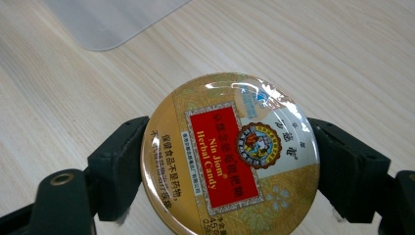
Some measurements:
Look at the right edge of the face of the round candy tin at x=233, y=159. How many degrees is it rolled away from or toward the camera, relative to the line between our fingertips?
away from the camera by 1 degree

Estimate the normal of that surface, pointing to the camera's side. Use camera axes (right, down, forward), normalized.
x=0.04, y=-0.28, z=-0.96

